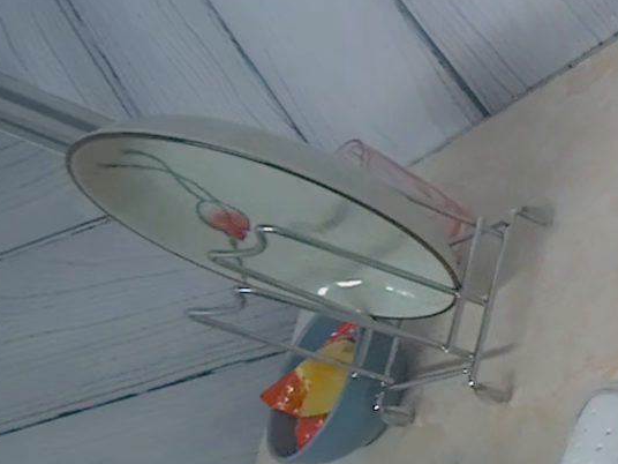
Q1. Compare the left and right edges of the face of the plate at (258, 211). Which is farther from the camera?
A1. The left edge

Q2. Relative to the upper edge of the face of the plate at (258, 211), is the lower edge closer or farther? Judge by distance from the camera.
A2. Farther

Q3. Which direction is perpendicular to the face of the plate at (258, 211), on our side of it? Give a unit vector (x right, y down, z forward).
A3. [-0.36, 0.82, -0.44]

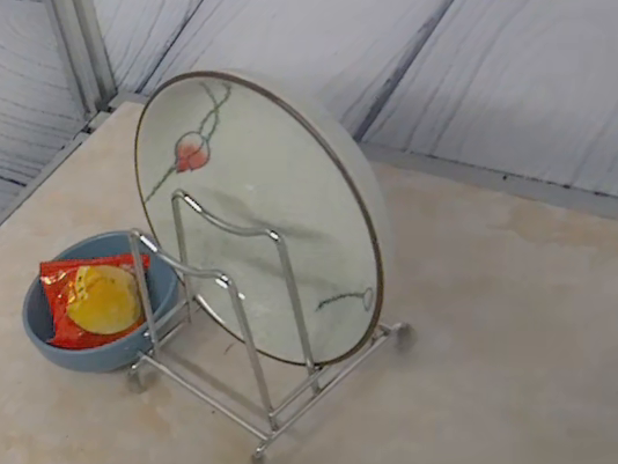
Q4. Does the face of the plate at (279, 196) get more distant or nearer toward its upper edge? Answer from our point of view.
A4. Nearer

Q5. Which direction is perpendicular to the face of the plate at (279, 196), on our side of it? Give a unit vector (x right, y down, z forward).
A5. [-0.62, 0.48, -0.62]

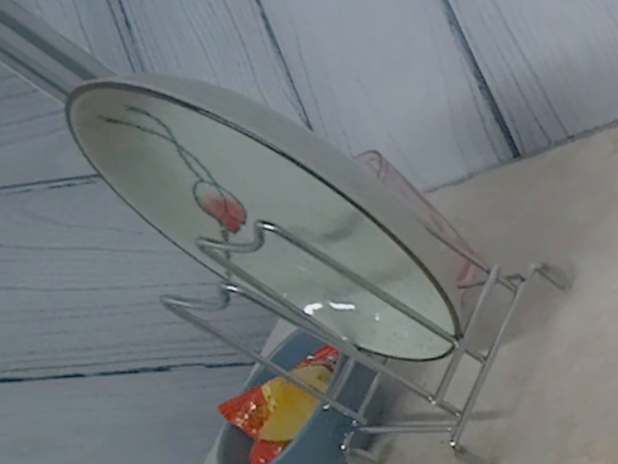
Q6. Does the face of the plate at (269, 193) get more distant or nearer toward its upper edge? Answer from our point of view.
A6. Nearer

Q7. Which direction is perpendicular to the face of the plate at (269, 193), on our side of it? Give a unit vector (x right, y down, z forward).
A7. [-0.55, 0.70, -0.46]

